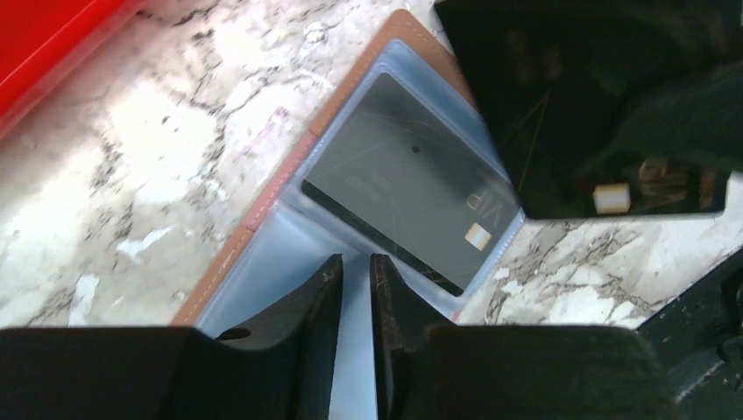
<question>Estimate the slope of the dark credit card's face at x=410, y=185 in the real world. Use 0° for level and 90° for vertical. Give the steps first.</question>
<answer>Normal (right, down, forward): (0.27, 0.15, -0.95)
Up: (0.31, 0.15, -0.94)
Result: 2 degrees.</answer>
